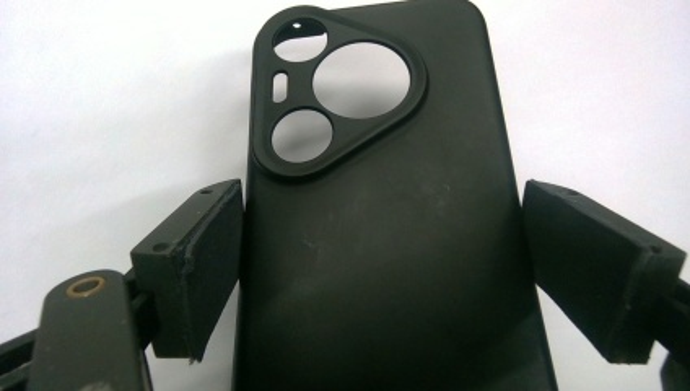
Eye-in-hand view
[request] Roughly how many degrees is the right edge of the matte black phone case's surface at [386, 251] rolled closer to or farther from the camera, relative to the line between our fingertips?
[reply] closer to the camera by 4 degrees
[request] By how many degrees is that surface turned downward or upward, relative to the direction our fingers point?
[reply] upward by 34 degrees
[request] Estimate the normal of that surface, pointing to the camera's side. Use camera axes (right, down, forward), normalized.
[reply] (-0.07, -0.28, -0.96)
